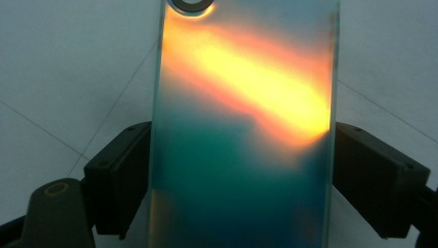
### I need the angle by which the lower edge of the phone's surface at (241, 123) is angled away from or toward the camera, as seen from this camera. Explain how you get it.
Normal (right, down, forward): (-0.02, -0.05, -1.00)
Result: toward the camera by 3°

